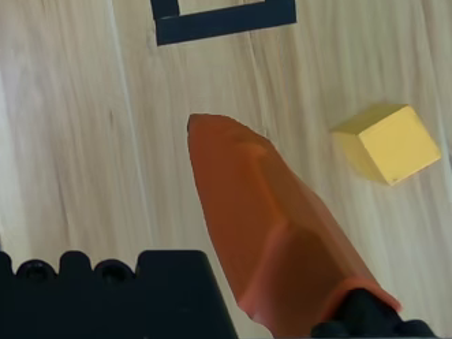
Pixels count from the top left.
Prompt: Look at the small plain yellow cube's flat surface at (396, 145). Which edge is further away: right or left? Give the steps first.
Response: Normal (right, down, forward): [0.24, 0.10, -0.97]
Result: The right edge.

